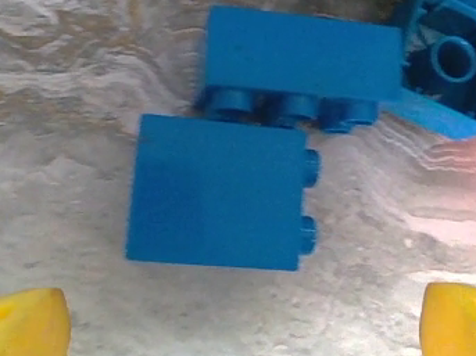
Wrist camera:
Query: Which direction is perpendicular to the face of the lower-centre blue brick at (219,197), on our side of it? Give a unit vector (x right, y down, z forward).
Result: (0.17, -0.06, -0.98)
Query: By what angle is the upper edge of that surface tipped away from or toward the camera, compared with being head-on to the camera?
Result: 2 degrees away
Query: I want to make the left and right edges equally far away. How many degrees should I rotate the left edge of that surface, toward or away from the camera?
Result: turn it 8 degrees away from the camera
